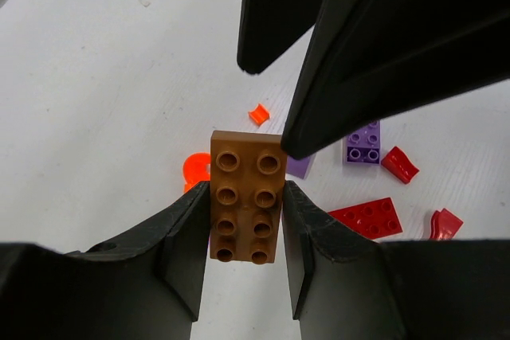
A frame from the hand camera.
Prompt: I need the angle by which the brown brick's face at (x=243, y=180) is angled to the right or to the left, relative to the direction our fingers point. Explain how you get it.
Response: Normal (right, down, forward): (-0.03, 0.42, -0.91)
Fingers: (0.00, -0.81, 0.59)
Result: left by 1°

